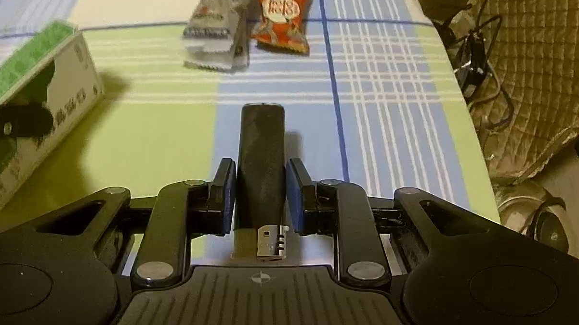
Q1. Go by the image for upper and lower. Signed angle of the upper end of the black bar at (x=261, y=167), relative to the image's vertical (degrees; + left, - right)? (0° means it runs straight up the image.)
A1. -1

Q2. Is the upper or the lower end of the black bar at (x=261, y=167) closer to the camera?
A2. Lower

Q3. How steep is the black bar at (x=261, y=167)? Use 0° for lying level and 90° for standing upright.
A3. 1°

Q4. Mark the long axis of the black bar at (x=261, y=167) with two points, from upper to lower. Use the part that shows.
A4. (x=262, y=103) and (x=259, y=230)

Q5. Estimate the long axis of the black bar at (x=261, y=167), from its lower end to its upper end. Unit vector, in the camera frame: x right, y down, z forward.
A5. [-0.02, -0.91, 0.40]

